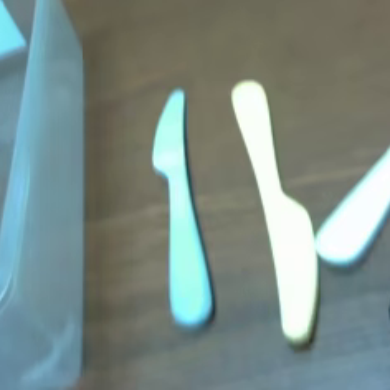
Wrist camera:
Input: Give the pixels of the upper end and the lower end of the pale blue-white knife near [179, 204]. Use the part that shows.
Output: [163, 91] and [196, 326]
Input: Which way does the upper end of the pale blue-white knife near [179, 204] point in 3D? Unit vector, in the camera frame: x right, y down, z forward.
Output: (-0.12, -0.77, 0.63)
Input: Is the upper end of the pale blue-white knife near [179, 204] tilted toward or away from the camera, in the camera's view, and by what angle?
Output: Away from the camera by 40°.
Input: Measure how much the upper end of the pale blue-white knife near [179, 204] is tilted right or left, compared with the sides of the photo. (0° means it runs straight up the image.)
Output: Left by 8°.
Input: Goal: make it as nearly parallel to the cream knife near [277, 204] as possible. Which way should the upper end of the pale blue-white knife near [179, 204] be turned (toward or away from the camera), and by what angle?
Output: 0°.
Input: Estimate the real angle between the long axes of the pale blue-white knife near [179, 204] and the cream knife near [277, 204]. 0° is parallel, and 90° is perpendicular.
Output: 1°.
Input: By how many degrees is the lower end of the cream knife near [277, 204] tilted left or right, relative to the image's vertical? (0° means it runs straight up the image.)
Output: Right by 16°.
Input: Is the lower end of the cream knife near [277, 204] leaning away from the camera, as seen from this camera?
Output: No.
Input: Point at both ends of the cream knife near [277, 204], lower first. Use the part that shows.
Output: [317, 342] and [242, 82]
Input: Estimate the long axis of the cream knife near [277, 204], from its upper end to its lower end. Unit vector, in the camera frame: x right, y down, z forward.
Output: (0.10, 0.77, -0.63)
